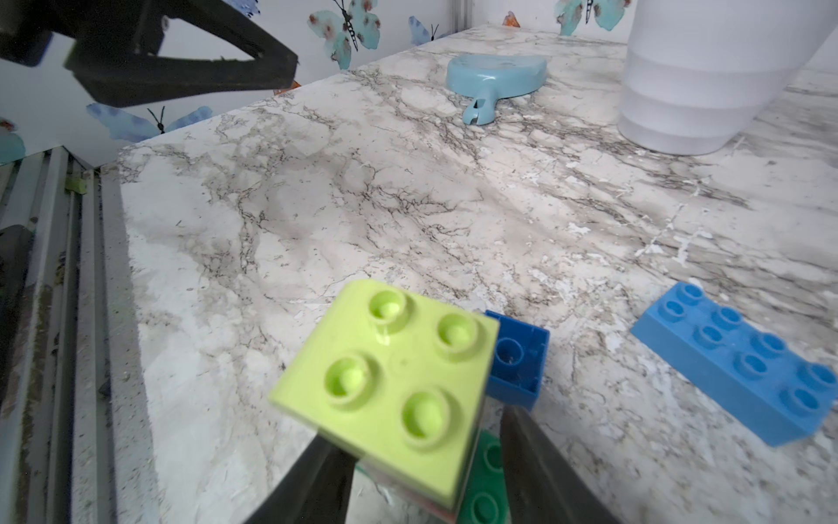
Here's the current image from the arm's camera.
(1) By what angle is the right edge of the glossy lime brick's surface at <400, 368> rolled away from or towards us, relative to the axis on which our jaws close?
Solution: towards by 4 degrees
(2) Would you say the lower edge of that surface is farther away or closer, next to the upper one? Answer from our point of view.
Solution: closer
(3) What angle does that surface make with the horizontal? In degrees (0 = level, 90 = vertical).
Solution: 6 degrees
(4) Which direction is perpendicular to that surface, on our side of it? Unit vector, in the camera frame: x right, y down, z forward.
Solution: (-0.08, -0.59, -0.80)
